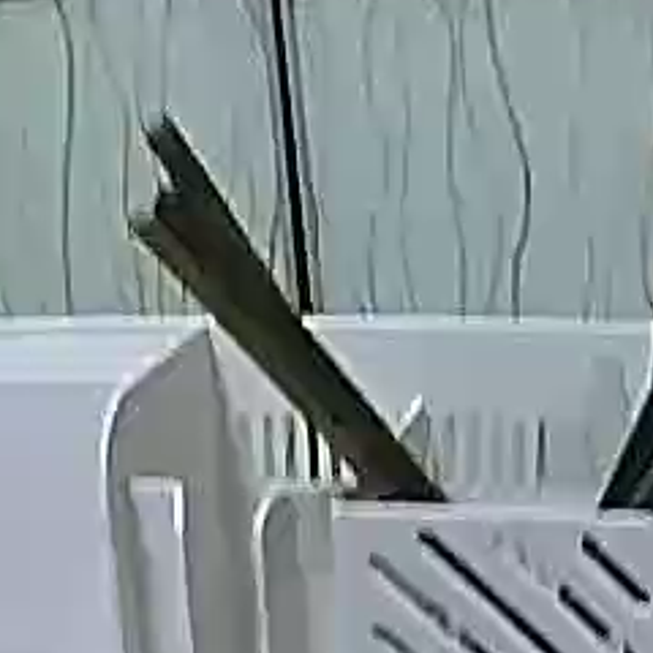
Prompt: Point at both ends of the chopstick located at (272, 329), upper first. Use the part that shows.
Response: (122, 146) and (418, 516)

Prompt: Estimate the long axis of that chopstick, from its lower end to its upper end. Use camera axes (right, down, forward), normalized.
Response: (-0.55, -0.72, -0.43)

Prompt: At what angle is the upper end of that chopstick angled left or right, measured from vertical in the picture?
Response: 39° left.

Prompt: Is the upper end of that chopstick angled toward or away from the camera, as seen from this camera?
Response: Toward.

